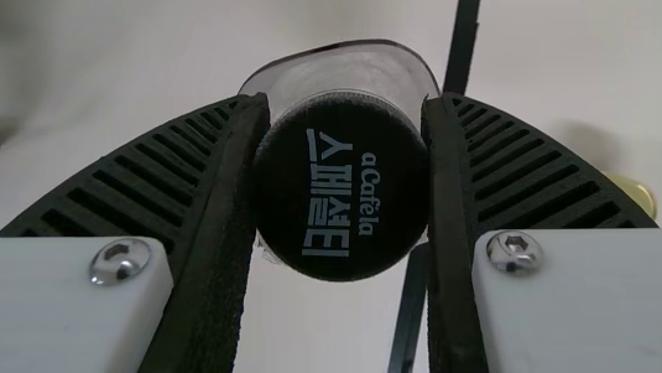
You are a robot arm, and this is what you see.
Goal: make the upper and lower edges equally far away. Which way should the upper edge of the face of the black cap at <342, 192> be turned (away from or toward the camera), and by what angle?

Turn it away from the camera by 21 degrees.

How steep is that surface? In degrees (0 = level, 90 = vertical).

15 degrees.

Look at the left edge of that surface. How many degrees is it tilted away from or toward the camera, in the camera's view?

Away by 3 degrees.

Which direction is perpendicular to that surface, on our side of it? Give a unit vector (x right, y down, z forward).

(-0.08, 0.34, -0.94)

